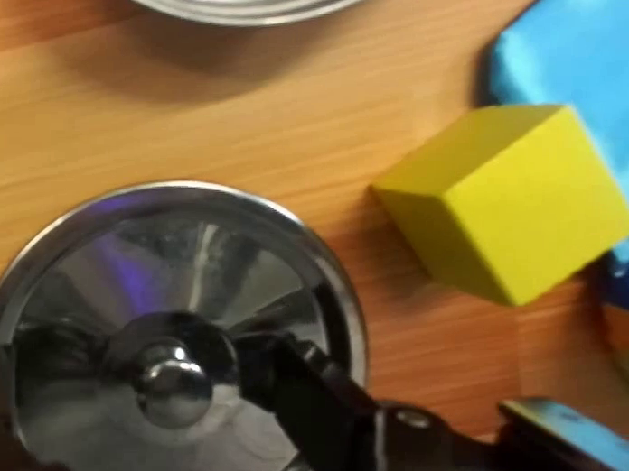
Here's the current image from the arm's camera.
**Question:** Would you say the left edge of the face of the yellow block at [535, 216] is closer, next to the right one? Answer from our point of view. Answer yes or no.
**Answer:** yes

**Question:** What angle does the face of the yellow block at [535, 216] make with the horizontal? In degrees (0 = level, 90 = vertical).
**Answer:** 2 degrees

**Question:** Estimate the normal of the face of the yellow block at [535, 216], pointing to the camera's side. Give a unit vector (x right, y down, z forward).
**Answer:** x=0.33, y=0.11, z=-0.94

